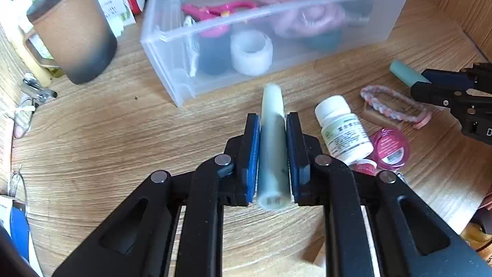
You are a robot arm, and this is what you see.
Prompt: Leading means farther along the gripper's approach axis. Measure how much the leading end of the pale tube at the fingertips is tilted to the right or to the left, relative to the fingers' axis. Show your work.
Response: Ends: upper [273, 83]; lower [274, 210]
Axis, lower to upper (right, down, forward): [0.10, -0.68, 0.72]
Fingers: [0.11, -0.57, 0.81]
Result: 0°

